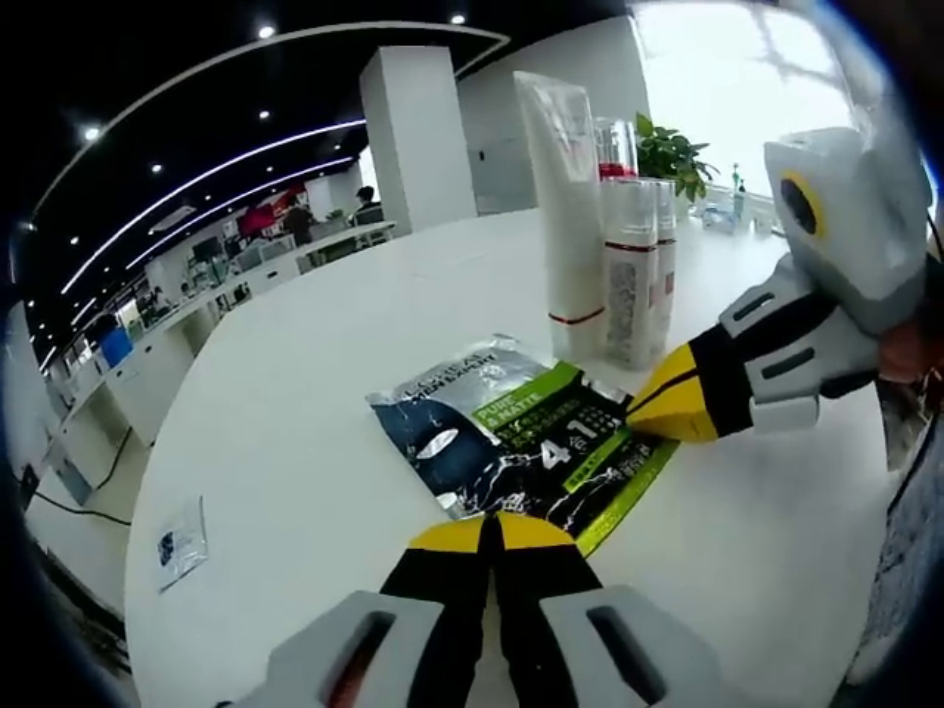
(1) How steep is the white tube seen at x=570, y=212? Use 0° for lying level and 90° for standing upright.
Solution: 84 degrees
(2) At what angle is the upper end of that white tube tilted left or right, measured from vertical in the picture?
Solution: 6 degrees left
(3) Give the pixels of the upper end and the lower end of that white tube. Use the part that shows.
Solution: x=546, y=69 and x=577, y=360
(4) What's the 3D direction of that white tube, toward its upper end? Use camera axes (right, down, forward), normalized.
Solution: x=-0.16, y=-0.90, z=-0.41
